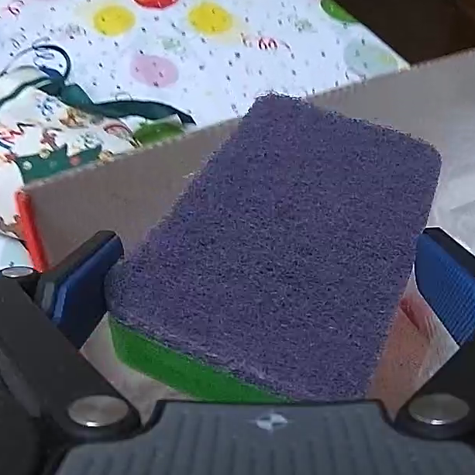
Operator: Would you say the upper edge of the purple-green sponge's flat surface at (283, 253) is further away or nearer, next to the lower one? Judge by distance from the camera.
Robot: Further away.
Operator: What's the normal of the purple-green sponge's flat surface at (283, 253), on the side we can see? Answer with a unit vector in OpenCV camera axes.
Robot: (0.05, -0.60, -0.80)
